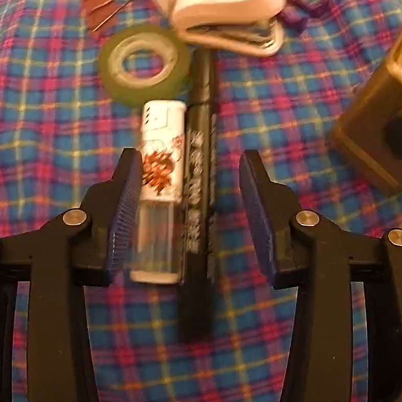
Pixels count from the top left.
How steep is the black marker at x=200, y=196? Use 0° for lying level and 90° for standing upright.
1°

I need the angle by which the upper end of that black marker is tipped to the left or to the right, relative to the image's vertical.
1° to the right

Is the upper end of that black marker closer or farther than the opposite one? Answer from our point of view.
farther

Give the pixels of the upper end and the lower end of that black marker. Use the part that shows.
x=202, y=48 and x=195, y=341

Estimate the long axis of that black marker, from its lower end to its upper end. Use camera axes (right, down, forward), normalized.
x=0.02, y=-0.98, z=0.18

